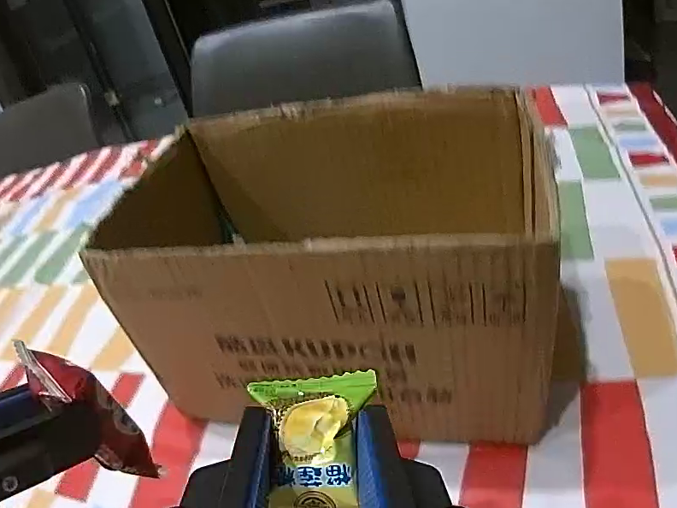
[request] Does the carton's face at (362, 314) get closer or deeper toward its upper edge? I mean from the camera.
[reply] Closer
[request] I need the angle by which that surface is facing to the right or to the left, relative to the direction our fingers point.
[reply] To the left by 17°
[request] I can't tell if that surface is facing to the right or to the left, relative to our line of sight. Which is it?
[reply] To the left
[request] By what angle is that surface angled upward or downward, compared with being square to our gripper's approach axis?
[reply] Downward by 31°
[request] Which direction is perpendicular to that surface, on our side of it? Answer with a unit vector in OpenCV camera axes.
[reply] [-0.22, 0.66, -0.72]
